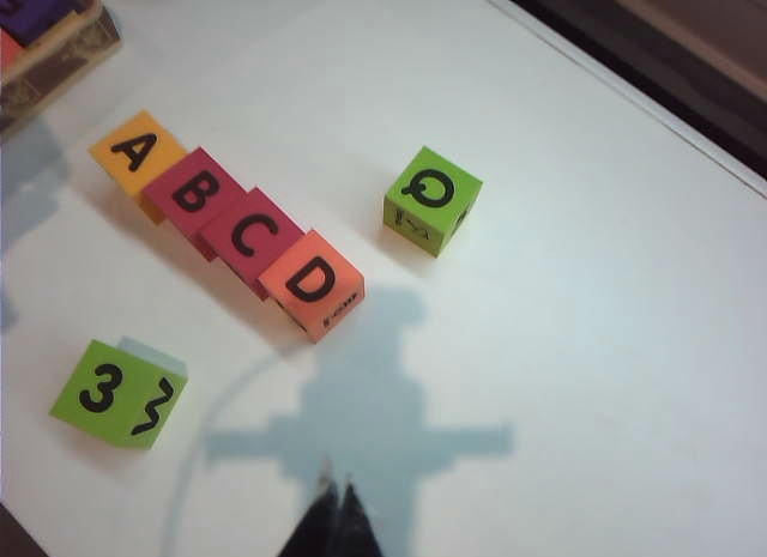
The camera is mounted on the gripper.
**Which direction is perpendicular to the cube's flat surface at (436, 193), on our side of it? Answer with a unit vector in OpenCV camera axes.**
[0.01, -0.30, -0.95]

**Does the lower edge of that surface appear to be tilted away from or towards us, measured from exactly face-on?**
towards us

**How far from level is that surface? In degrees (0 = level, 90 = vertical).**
1 degree

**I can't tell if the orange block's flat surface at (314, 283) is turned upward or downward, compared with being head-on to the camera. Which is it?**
upward

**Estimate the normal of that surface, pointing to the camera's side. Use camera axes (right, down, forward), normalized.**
[0.01, -0.30, -0.95]

